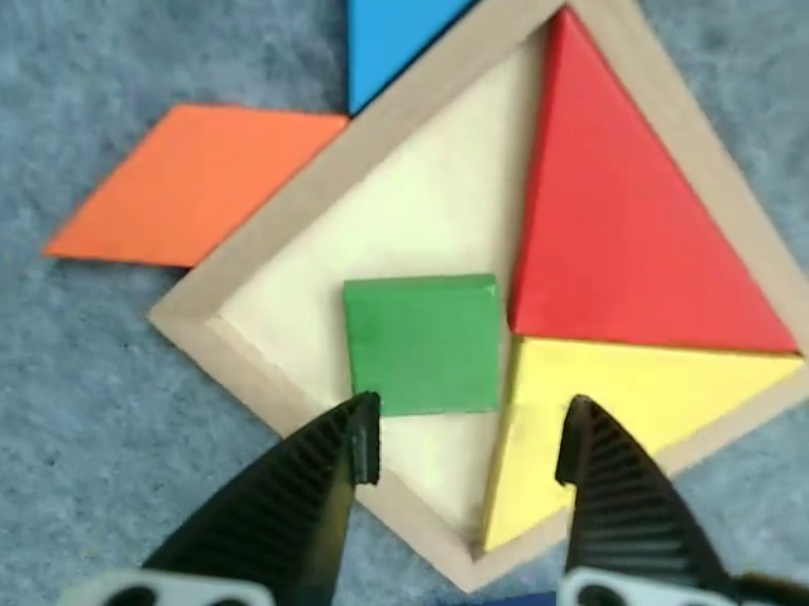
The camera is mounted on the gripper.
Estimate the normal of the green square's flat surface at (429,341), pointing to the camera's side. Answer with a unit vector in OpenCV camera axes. x=-0.02, y=0.39, z=-0.92
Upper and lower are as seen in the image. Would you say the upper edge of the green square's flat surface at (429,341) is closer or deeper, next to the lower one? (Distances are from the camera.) Closer.
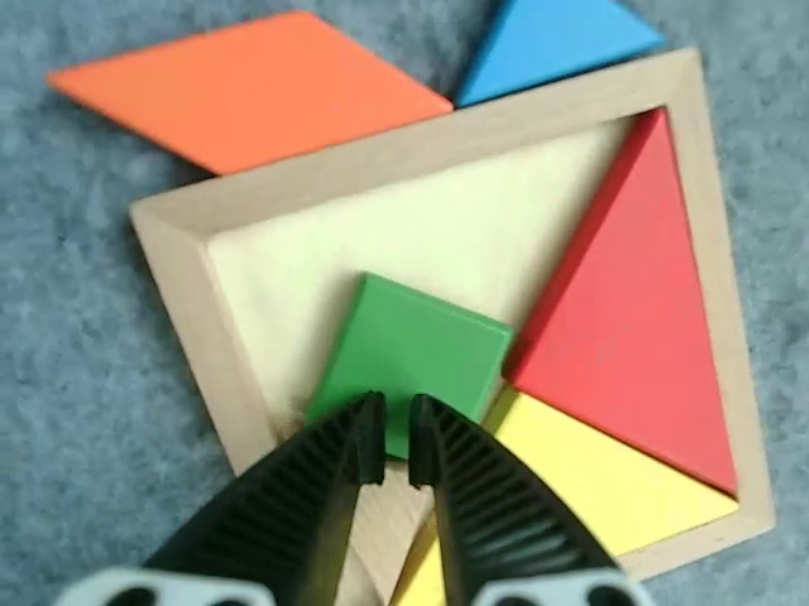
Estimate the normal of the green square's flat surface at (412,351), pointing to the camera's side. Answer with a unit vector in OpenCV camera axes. x=0.13, y=0.17, z=-0.98
